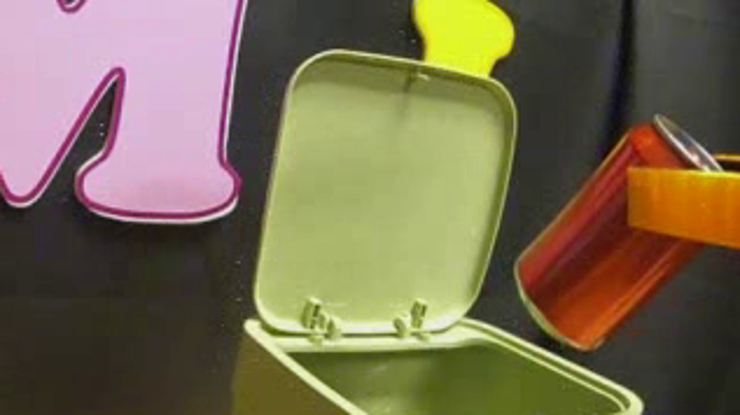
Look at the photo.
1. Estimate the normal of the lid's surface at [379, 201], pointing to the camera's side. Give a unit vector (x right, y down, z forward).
[0.53, 0.20, -0.82]
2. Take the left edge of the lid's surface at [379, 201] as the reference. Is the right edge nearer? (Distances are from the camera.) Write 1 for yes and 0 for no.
0
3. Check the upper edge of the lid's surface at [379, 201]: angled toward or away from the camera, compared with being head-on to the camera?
Toward
